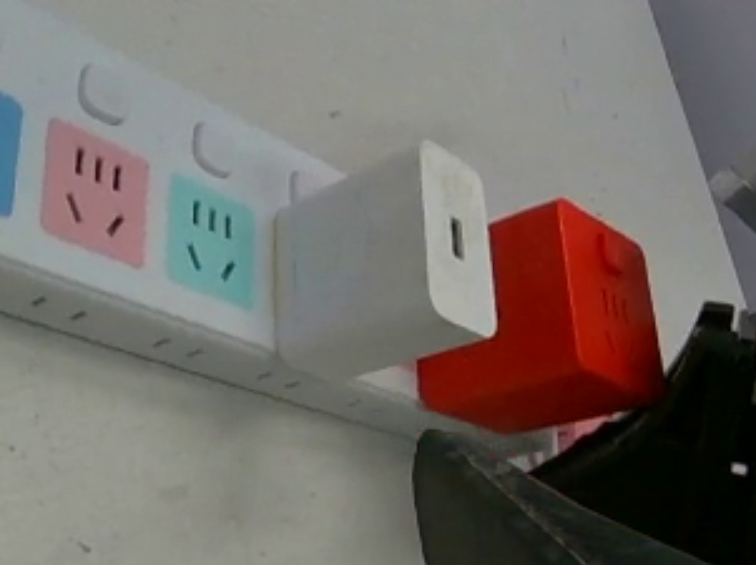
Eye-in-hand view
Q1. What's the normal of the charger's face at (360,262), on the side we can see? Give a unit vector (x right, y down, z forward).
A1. [-0.61, -0.12, -0.78]

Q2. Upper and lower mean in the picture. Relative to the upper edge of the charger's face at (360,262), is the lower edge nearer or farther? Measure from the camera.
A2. nearer

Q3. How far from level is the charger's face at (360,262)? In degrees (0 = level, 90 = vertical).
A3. 90 degrees

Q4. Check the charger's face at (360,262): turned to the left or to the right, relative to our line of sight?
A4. left

